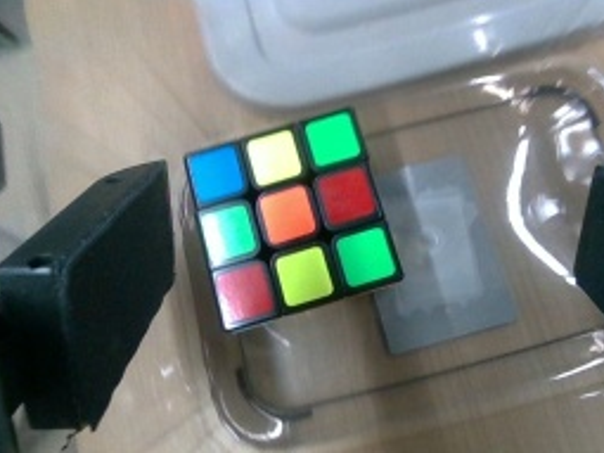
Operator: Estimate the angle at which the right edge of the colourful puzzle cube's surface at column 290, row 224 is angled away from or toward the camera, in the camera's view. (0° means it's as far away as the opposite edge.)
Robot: Toward the camera by 8°.
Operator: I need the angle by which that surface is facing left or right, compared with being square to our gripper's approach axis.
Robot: Left by 5°.
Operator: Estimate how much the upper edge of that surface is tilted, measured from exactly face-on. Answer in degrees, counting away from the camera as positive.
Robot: 8
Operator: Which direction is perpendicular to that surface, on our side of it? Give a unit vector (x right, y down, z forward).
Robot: x=-0.11, y=-0.14, z=-0.98
